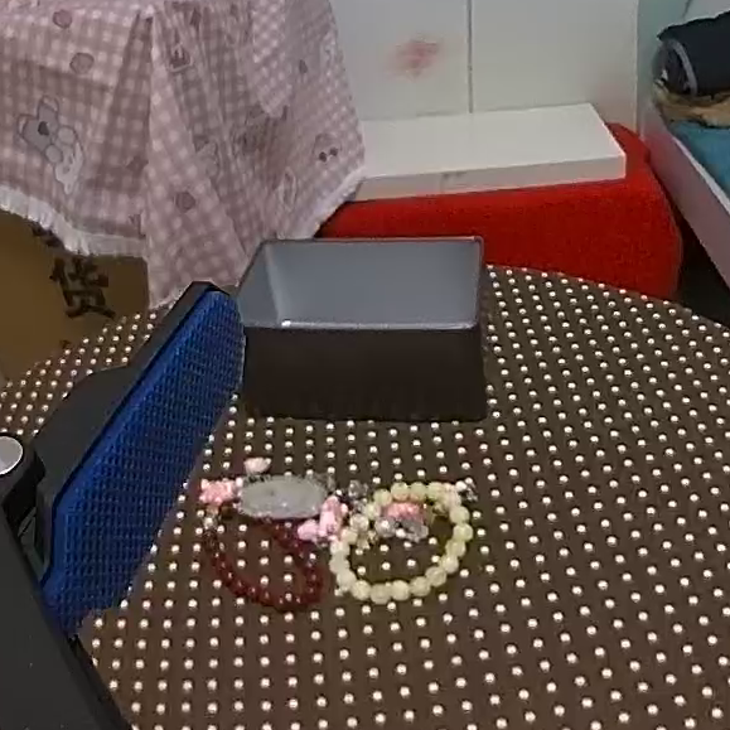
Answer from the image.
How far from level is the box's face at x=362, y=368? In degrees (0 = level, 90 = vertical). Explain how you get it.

Normal (right, down, forward): [-0.15, 0.63, -0.76]
Up: [-0.13, -0.77, -0.62]
Result: 89 deg

